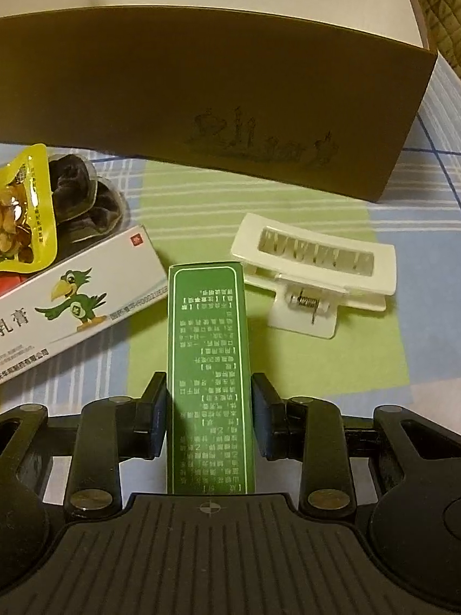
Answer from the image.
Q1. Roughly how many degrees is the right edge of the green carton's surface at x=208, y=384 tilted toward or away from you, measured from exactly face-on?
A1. 4° toward

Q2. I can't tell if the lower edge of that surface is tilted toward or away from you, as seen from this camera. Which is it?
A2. toward

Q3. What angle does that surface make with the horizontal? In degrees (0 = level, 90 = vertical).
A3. 0°

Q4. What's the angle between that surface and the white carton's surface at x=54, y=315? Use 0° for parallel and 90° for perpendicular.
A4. 40°

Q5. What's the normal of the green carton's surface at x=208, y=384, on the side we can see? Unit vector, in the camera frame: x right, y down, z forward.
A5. x=-0.01, y=-0.42, z=-0.91

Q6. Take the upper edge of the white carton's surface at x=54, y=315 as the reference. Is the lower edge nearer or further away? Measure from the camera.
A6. further away

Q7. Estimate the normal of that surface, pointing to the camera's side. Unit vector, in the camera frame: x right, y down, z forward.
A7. x=0.33, y=0.18, z=-0.93

